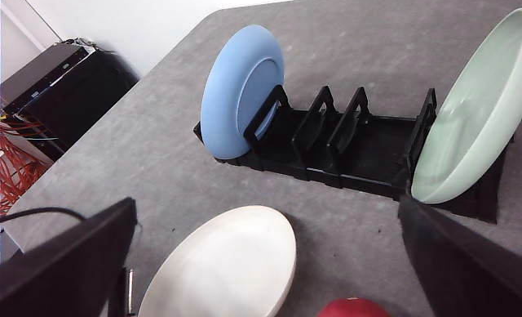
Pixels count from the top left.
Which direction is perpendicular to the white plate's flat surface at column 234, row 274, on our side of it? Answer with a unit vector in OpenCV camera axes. (-0.44, -0.61, -0.66)
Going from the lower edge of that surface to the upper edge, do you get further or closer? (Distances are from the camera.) Further.
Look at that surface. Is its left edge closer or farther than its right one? Farther.
